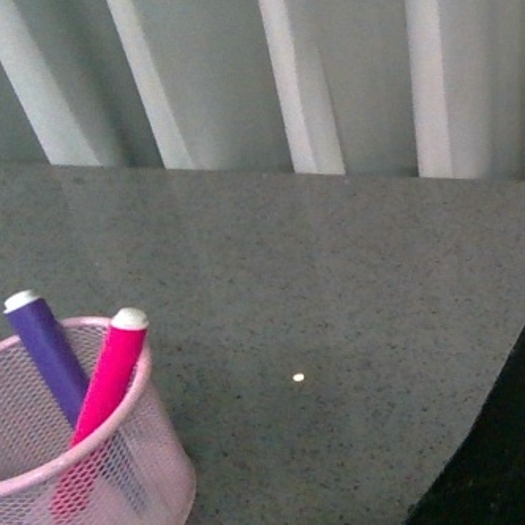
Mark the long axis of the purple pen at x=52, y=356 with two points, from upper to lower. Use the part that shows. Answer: x=17, y=293 and x=87, y=418
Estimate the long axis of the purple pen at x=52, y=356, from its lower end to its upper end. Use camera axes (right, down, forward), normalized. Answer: (-0.43, -0.89, -0.15)
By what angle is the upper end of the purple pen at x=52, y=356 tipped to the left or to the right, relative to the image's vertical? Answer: Left by 29 deg.
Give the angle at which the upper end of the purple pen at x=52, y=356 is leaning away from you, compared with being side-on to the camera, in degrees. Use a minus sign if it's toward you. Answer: -8
